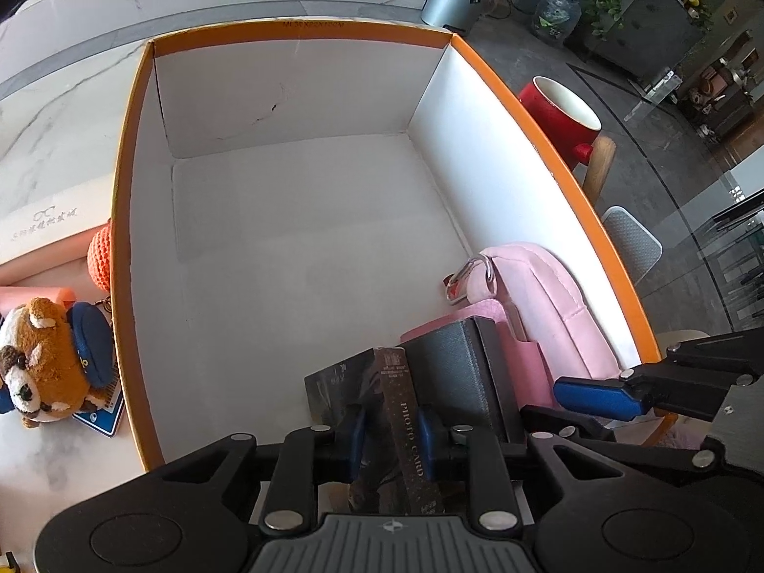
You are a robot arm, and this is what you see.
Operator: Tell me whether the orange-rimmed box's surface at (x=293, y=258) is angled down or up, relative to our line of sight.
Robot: up
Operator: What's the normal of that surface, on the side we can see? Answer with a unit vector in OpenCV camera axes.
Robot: (0.28, -0.40, -0.87)
